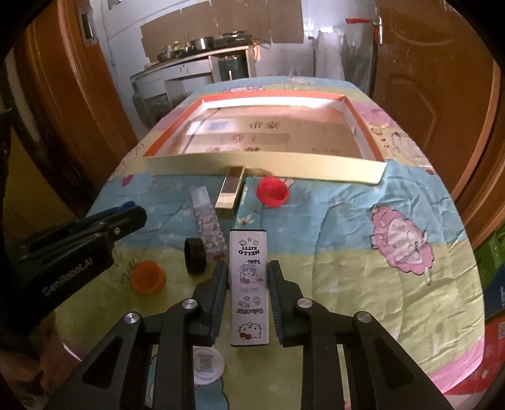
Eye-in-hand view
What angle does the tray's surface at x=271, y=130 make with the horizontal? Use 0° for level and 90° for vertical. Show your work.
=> Normal (right, down, forward): [-0.10, -0.63, -0.77]
Up: [-0.11, -0.65, -0.76]
Result: 2 deg.
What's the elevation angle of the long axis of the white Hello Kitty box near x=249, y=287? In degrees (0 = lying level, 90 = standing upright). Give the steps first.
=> Ends: upper x=246, y=228; lower x=252, y=346
Axis, lower to upper (right, down, forward): [-0.06, -0.85, 0.53]
Up: [-0.11, -0.65, -0.76]
Result: 9 deg.
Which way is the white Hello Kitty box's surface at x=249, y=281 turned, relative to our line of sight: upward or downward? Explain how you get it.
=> Normal (right, down, forward): [0.05, -0.52, -0.85]
Result: Up.
